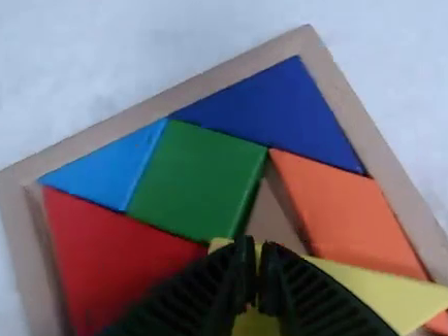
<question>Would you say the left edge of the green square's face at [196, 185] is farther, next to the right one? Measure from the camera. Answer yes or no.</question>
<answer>Yes.</answer>
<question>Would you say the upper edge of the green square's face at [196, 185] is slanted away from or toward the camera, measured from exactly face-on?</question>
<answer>Away.</answer>
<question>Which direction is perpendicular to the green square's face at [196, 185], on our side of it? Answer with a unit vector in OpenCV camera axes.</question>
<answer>[-0.27, -0.35, -0.90]</answer>
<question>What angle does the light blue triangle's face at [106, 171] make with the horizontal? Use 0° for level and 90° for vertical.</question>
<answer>4°.</answer>
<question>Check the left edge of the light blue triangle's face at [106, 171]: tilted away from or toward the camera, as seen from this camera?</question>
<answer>Away.</answer>
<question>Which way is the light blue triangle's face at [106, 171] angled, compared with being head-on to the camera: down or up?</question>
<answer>Up.</answer>
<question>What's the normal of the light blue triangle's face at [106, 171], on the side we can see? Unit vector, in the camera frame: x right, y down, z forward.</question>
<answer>[-0.24, -0.36, -0.90]</answer>
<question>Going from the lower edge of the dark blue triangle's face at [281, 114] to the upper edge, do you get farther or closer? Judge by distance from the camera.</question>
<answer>Farther.</answer>
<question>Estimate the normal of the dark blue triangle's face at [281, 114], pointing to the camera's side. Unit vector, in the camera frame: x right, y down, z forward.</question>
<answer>[-0.22, -0.38, -0.90]</answer>
